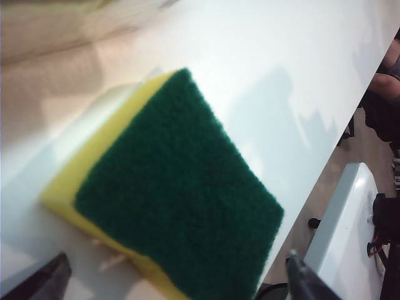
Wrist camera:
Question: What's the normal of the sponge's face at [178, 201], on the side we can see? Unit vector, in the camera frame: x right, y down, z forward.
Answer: [0.70, -0.08, -0.71]

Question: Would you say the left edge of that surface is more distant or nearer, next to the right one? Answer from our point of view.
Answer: nearer

